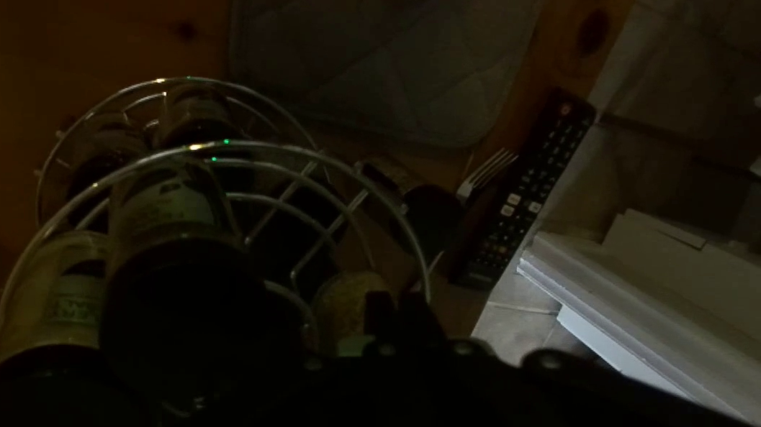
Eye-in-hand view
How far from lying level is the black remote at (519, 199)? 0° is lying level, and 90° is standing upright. 0 degrees.
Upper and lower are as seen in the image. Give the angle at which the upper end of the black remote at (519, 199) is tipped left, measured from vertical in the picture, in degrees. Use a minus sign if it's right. -29
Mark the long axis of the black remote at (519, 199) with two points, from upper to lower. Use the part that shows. (577, 95) and (468, 292)
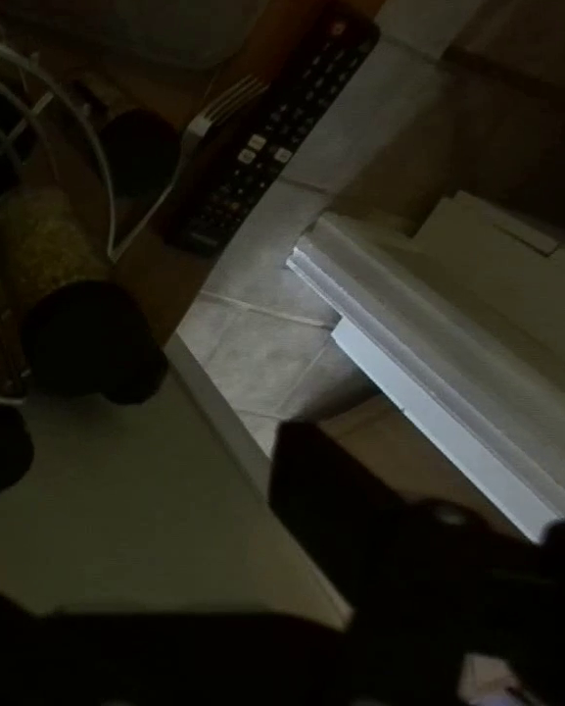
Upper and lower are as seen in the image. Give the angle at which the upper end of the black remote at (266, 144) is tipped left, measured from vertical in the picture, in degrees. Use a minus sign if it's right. -36
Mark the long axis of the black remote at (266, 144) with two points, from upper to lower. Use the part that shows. (362, 14) and (185, 254)
